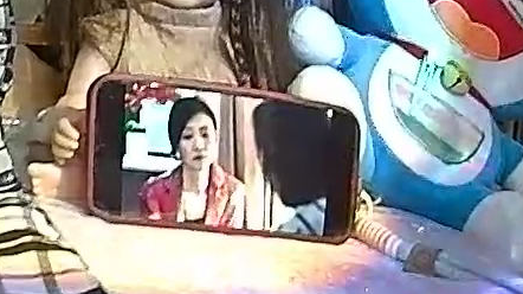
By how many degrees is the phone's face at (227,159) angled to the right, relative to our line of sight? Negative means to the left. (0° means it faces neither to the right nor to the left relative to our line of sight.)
21

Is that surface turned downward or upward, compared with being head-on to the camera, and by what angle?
3° down

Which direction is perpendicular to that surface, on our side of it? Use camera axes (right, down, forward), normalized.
(0.39, 0.04, -0.92)

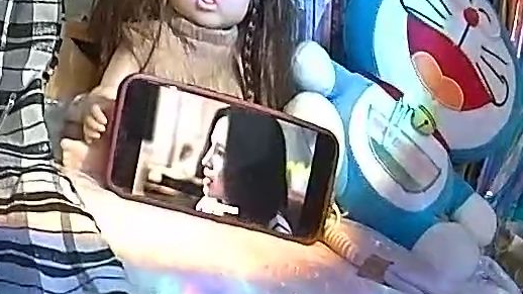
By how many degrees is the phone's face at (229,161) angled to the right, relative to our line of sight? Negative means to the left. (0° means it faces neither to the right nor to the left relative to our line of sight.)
20

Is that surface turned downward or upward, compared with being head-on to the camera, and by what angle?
6° down

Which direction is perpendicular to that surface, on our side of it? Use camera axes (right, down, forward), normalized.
(0.39, 0.08, -0.92)

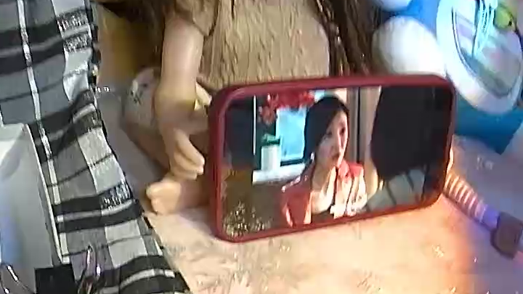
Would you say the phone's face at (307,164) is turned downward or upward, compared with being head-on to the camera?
down

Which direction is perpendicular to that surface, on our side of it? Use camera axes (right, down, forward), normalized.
(0.46, 0.34, -0.82)

